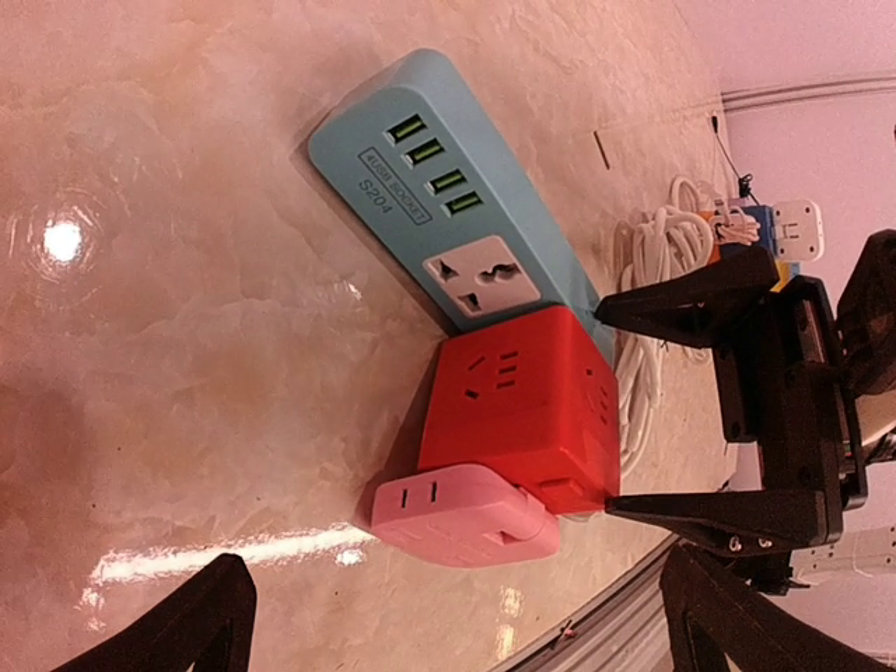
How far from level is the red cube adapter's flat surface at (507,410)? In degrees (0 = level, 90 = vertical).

87°.

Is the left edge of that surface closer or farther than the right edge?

Farther.

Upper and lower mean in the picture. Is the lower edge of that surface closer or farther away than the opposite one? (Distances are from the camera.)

Closer.

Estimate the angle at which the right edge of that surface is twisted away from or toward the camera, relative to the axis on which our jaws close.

Toward by 31°.

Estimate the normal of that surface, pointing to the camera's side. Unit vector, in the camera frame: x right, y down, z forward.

[-0.54, -0.57, -0.62]

